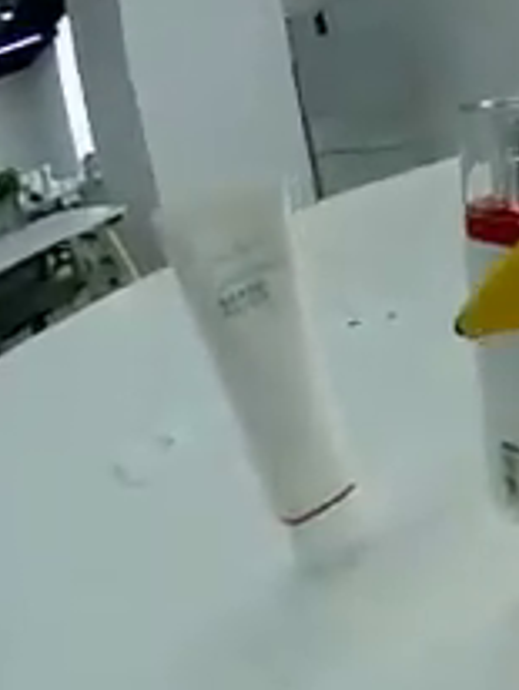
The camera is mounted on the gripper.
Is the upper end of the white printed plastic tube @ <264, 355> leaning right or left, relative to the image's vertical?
Left
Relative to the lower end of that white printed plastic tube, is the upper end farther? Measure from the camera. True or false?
False
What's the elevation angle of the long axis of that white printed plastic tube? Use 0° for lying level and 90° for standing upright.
86°
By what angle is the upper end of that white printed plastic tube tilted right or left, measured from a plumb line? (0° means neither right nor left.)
0°
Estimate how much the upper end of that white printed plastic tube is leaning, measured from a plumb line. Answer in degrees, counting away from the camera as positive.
4
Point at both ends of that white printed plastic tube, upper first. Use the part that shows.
<217, 193> and <320, 515>
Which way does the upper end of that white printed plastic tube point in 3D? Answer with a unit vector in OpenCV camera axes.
x=-0.31, y=-0.91, z=-0.27
